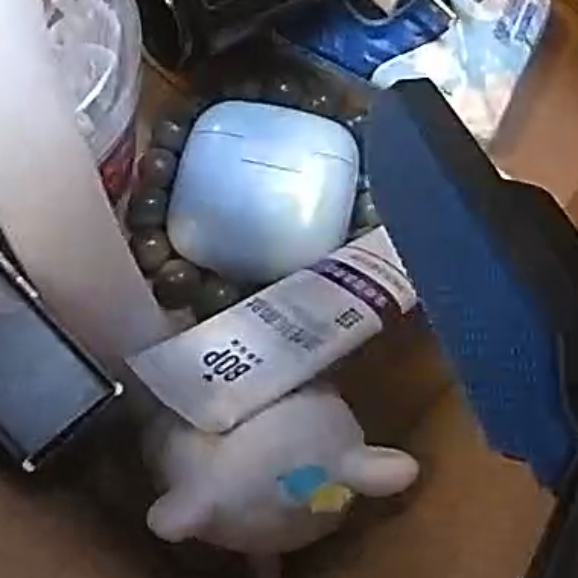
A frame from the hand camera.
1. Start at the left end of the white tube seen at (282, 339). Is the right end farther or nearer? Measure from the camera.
farther
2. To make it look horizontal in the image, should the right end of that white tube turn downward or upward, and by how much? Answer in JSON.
{"turn": "down", "degrees": 31}
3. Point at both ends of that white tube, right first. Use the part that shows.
(405, 259) and (155, 411)
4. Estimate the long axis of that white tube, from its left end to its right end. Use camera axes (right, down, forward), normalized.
[0.78, -0.48, 0.40]
